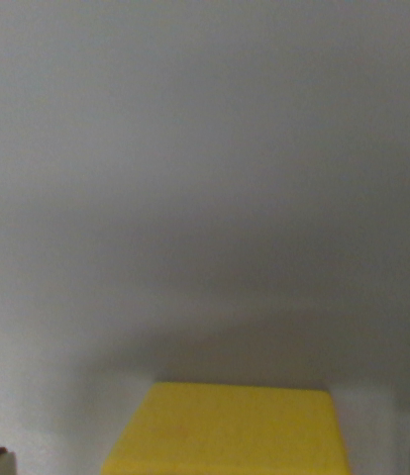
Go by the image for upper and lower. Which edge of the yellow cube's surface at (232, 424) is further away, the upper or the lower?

upper

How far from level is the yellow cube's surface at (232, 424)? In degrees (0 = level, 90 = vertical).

88 degrees

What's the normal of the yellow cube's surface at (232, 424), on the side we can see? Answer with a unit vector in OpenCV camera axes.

[0.01, -0.99, -0.15]

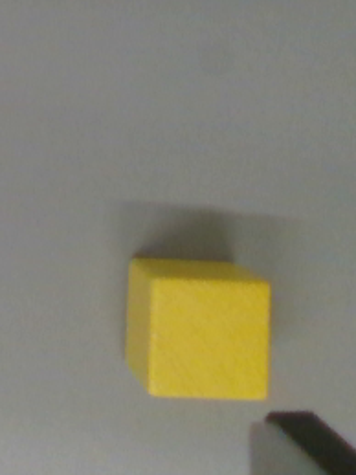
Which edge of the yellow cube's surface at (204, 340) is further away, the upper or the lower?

lower

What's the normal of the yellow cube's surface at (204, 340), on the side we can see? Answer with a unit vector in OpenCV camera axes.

[0.22, 0.12, -0.97]

